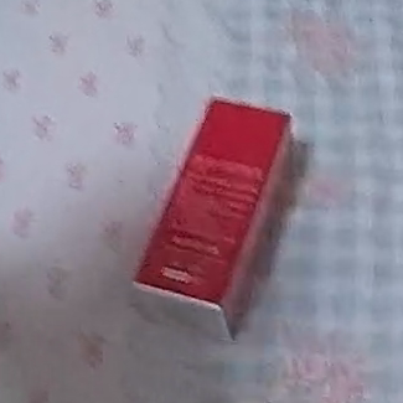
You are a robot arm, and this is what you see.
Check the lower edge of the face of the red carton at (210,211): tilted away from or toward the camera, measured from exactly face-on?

Toward.

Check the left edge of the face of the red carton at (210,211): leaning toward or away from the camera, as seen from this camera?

Away.

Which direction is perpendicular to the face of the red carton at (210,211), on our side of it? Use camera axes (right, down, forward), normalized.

x=-0.16, y=-0.49, z=-0.86

